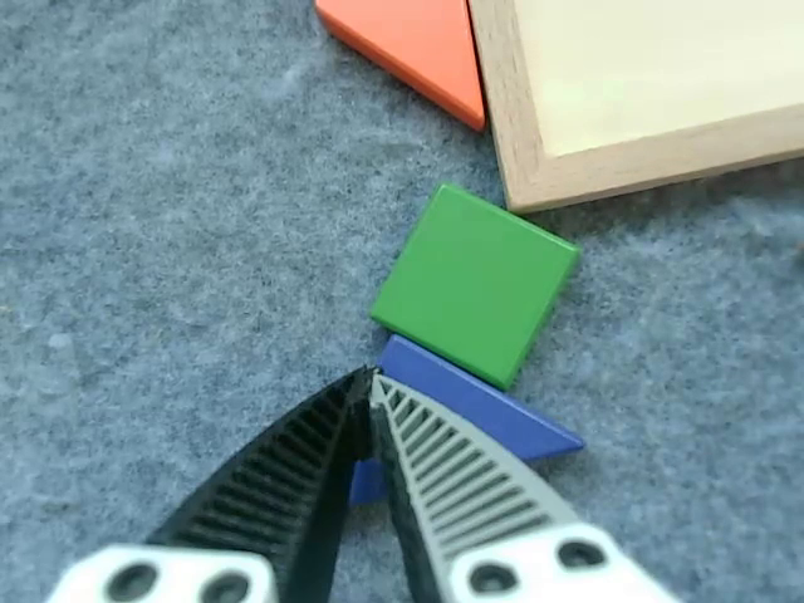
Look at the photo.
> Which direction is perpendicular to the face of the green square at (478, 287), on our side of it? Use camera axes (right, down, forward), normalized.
(-0.12, -0.08, -0.99)
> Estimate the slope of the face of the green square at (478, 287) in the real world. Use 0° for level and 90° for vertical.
2 degrees
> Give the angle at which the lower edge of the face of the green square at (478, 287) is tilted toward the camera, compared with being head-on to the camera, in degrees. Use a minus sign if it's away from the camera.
6
